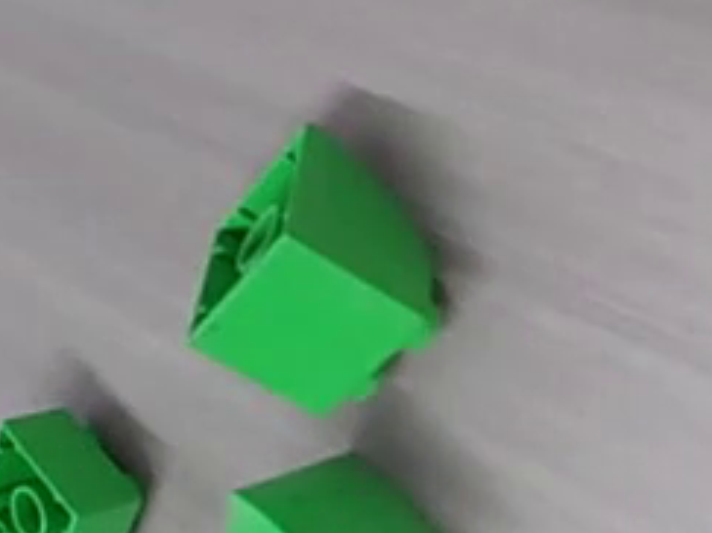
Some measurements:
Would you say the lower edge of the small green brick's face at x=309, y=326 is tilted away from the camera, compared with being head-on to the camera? yes
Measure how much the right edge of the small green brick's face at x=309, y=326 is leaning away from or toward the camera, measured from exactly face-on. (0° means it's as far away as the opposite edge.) 7° toward the camera
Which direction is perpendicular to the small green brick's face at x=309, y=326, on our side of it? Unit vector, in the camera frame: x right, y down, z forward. (-0.06, 0.67, -0.74)
